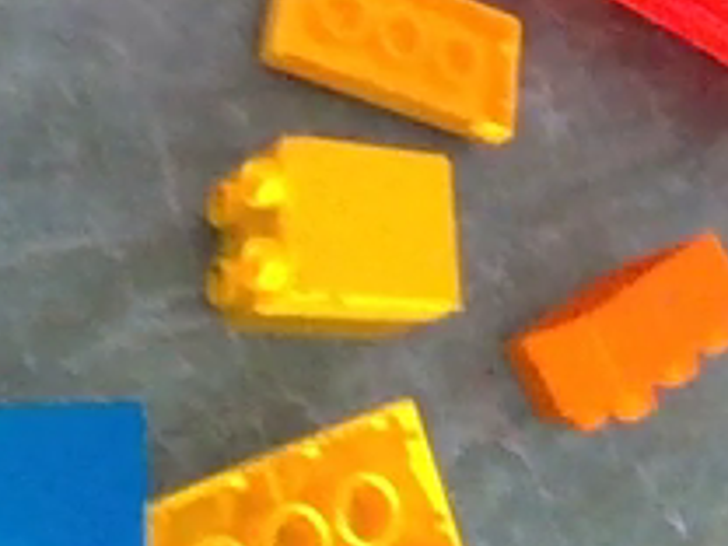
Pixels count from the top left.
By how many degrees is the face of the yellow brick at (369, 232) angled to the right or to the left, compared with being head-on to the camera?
right by 30 deg
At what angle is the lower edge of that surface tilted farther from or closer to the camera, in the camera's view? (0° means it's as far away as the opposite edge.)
closer by 15 deg
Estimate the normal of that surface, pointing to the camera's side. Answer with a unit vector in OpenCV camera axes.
[0.49, -0.21, -0.85]
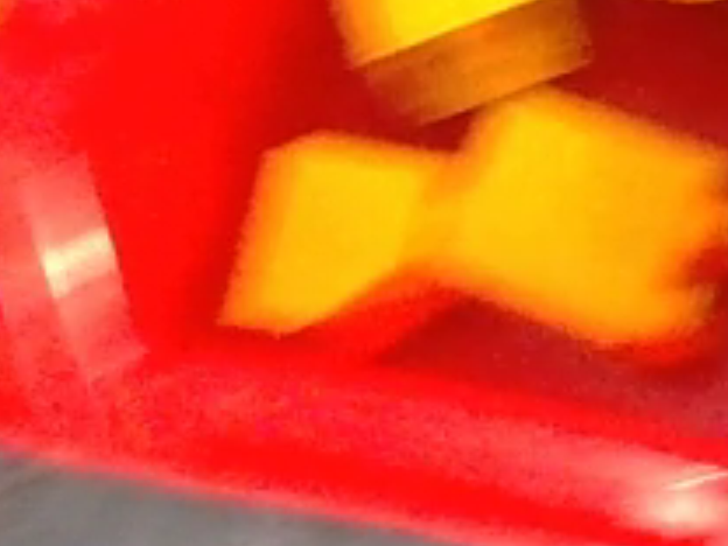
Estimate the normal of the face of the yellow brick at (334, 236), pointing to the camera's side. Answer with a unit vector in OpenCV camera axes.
[-0.27, -0.26, -0.93]
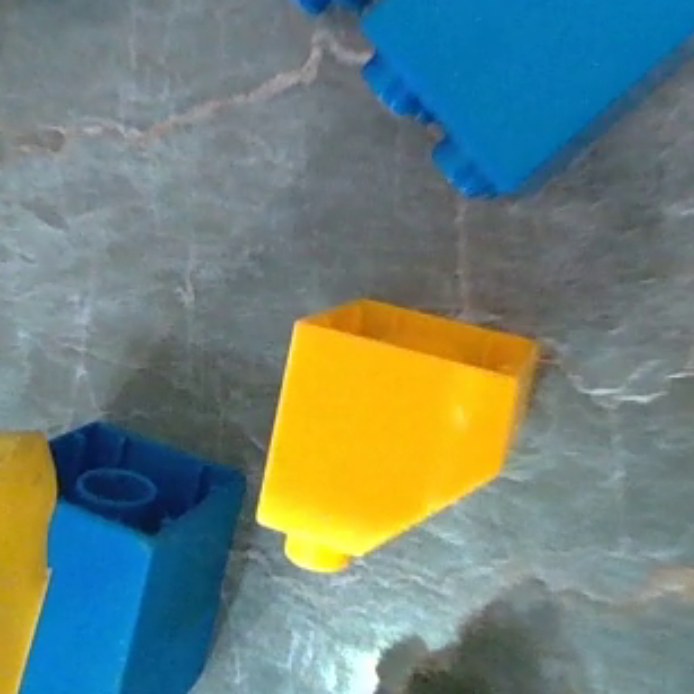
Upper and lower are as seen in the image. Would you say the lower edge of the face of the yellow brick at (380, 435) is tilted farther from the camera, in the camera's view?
yep
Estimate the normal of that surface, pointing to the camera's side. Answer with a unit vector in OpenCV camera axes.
[-0.32, 0.14, -0.94]
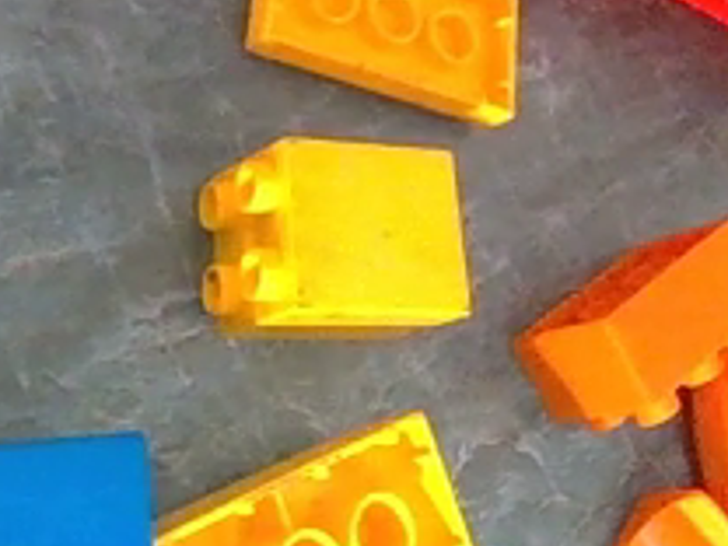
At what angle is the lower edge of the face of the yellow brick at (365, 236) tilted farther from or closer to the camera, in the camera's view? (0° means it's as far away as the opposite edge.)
closer by 13 deg
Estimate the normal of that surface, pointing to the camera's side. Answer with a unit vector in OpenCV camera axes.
[0.51, -0.17, -0.84]
